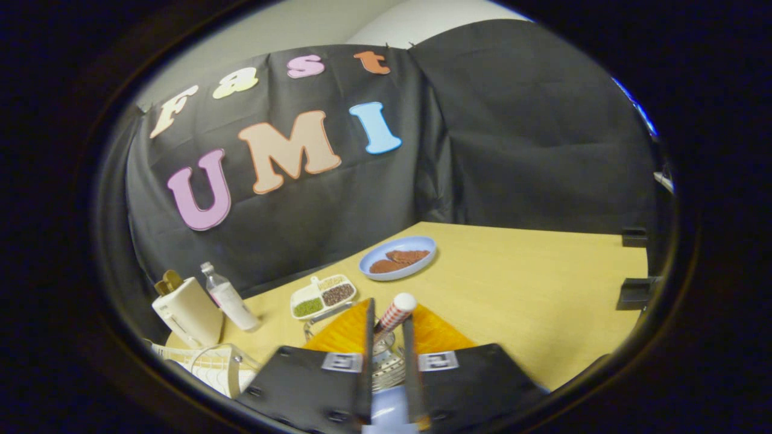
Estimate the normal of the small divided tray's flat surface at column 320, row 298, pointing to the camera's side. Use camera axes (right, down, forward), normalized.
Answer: x=-0.34, y=-0.92, z=-0.18
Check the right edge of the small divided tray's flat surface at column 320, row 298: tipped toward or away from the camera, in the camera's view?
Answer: toward
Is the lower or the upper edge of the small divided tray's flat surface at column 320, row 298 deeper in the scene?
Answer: upper
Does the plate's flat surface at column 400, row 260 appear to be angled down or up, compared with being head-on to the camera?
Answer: up
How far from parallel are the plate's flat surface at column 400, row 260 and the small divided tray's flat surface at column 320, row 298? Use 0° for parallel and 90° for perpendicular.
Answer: 2°
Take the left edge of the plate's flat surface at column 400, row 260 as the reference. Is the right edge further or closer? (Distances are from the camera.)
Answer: closer
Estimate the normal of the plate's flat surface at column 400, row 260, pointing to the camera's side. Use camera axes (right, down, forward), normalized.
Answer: x=-0.33, y=-0.92, z=-0.21
